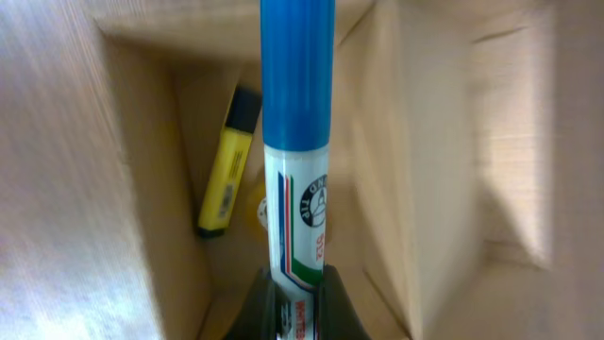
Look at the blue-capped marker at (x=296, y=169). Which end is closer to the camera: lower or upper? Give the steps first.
Ends: lower (x=296, y=338); upper (x=296, y=0)
Axis, upper to lower (right, down, forward): [-0.01, 0.96, 0.27]
Result: the upper end
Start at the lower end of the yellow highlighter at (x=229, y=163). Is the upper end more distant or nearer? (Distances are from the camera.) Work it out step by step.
Ends: upper (x=249, y=88); lower (x=208, y=238)
Axis, lower to upper (right, down, forward): [0.28, -0.96, -0.09]
Result: nearer
